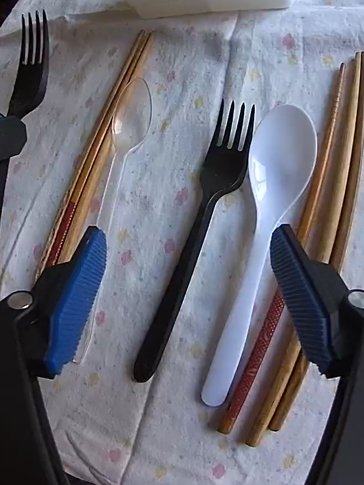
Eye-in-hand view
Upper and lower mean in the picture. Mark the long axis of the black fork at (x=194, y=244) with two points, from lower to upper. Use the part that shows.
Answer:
(x=138, y=381) and (x=245, y=103)
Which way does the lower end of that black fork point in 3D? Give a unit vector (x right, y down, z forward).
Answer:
x=-0.36, y=0.93, z=-0.05
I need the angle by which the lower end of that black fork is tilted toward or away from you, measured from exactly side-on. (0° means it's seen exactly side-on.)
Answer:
4 degrees toward.
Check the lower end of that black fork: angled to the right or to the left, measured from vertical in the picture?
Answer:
Left.
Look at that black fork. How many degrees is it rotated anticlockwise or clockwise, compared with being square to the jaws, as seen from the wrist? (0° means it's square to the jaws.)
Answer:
25 degrees clockwise.
